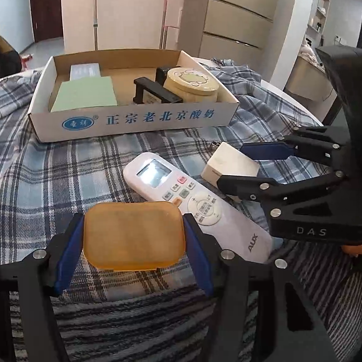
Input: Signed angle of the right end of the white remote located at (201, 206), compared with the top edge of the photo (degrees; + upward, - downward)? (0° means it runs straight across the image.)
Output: -35
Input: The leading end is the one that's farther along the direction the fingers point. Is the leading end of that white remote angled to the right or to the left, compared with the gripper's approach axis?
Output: left
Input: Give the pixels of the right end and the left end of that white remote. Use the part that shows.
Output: (270, 255) and (131, 157)
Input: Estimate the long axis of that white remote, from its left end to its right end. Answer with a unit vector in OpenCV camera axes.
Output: x=0.82, y=0.55, z=-0.16
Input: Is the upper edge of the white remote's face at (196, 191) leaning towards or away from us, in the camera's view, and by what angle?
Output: 34 degrees away
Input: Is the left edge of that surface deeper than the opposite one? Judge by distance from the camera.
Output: no
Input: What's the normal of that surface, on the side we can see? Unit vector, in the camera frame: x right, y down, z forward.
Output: x=0.23, y=-0.57, z=-0.79
